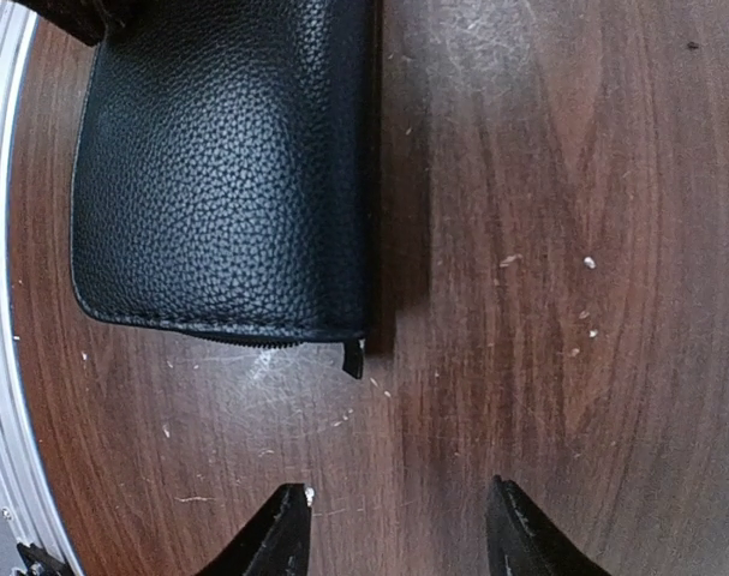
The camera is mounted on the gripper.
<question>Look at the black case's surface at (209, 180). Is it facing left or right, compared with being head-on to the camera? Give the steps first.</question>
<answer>Normal (right, down, forward): (-0.21, 0.09, -0.97)
Result: Left.</answer>
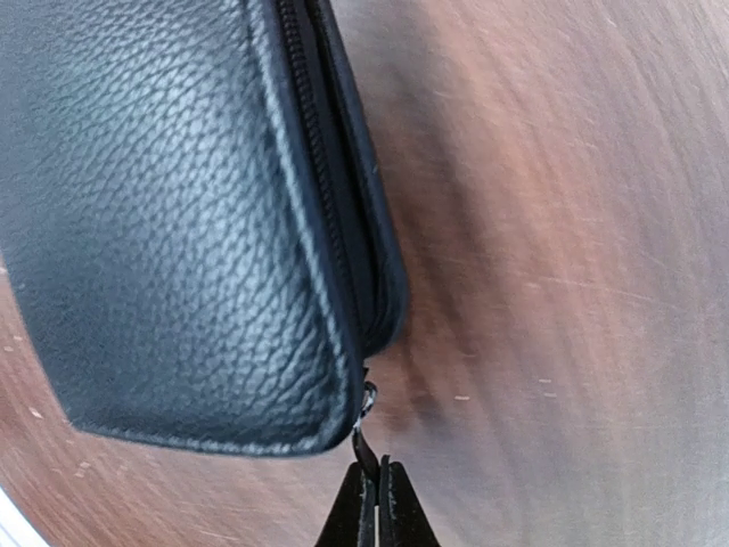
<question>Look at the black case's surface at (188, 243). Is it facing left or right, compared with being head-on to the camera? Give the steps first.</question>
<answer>Normal (right, down, forward): (-0.19, 0.22, -0.96)
Result: Left.</answer>
